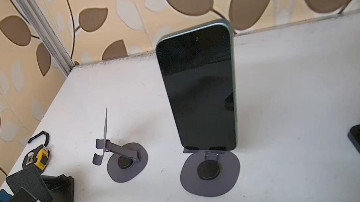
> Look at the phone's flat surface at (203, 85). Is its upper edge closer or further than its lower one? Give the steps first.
Normal (right, down, forward): x=-0.25, y=0.60, z=-0.76
Result: closer
